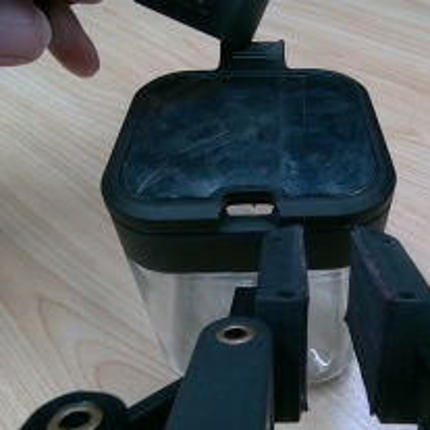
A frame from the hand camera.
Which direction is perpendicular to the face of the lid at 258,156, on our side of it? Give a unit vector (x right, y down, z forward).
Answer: (-0.11, -0.71, -0.69)
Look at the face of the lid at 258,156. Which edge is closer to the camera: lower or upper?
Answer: lower
